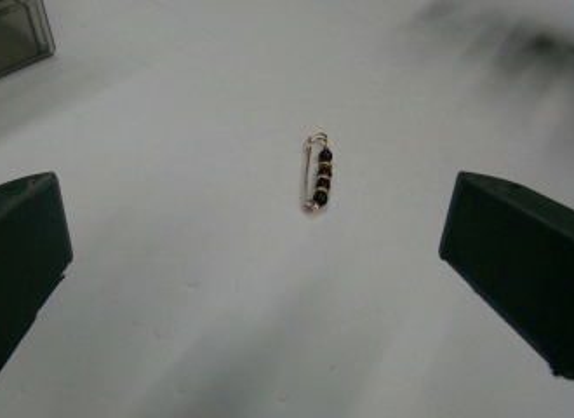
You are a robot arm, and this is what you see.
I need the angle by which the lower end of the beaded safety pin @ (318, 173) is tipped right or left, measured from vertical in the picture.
Left by 2°.
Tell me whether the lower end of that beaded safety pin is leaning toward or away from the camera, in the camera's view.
Toward.
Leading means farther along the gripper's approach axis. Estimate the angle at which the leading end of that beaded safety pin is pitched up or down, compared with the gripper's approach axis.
Up by 33°.
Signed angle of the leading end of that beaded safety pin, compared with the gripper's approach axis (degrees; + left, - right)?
-11
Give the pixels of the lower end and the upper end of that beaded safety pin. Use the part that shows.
(316, 213) and (319, 133)
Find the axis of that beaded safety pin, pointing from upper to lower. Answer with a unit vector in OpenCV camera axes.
[-0.07, 0.76, -0.65]
